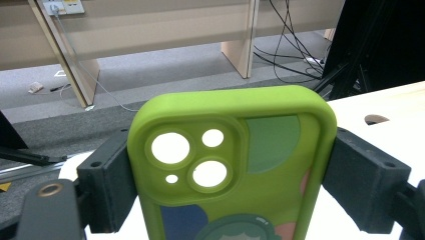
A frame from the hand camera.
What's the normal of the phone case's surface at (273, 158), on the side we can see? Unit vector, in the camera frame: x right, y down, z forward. (0.13, 0.45, -0.89)
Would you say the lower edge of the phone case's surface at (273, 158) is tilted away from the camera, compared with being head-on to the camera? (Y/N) Y
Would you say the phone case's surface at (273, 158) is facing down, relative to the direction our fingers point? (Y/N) Y
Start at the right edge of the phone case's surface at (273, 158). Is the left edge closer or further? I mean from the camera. closer
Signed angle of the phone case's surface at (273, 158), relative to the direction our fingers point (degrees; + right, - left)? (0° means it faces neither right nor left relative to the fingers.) 8
